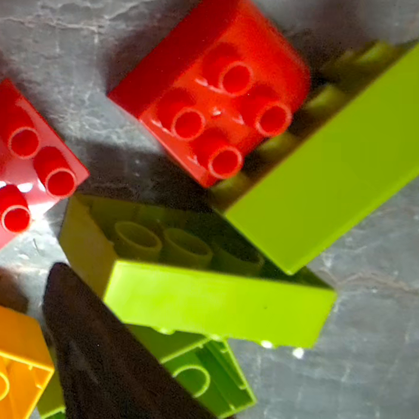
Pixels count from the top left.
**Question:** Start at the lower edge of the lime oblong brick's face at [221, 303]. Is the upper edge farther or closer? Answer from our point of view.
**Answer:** closer

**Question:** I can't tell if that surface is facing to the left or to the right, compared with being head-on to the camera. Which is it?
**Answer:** right

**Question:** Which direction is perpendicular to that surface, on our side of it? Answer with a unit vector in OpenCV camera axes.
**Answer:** (0.54, 0.49, -0.68)

